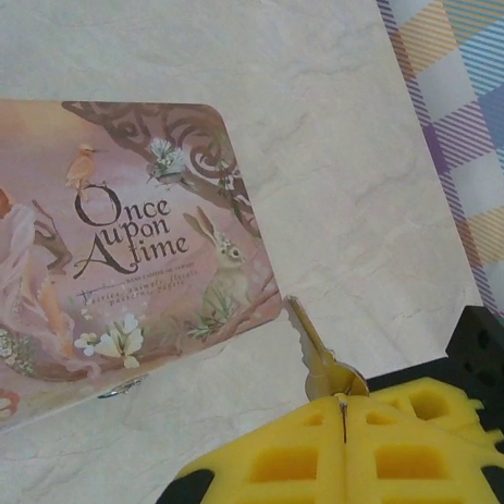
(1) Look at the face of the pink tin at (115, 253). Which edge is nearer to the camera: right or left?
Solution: the left edge
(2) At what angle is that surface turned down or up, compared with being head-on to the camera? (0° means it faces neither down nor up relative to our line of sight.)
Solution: 13 deg up
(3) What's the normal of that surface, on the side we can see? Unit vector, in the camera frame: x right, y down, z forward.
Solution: x=0.49, y=-0.23, z=-0.84
